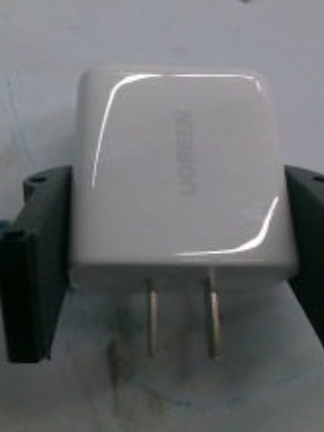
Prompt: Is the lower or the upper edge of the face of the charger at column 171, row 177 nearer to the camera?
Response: The lower edge.

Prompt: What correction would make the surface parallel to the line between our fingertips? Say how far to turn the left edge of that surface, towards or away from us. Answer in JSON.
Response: {"turn": "away", "degrees": 3}

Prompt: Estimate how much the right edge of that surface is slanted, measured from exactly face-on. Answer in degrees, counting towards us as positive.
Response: -8

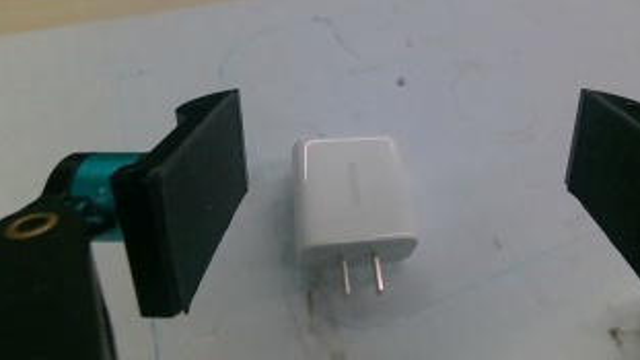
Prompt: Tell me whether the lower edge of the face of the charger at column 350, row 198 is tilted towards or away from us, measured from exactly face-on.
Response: Towards.

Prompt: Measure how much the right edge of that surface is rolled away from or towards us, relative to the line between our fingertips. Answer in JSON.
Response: {"direction": "away", "degrees": 6}

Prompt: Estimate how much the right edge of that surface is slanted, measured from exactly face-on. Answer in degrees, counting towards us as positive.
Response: -5

